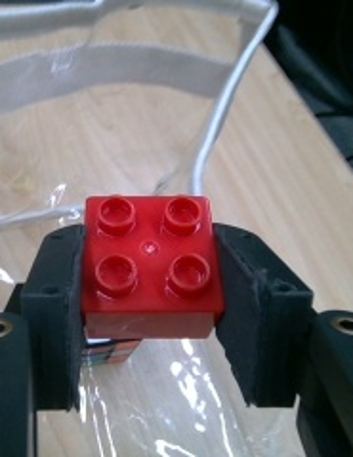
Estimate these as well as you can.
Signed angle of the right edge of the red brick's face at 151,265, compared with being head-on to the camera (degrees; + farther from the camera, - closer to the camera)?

5

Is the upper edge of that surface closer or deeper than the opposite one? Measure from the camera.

deeper

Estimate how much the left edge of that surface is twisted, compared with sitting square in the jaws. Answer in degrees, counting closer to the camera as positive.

-1

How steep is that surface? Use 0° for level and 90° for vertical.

11°

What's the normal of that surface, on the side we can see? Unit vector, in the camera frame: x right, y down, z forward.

[0.12, -0.58, -0.81]

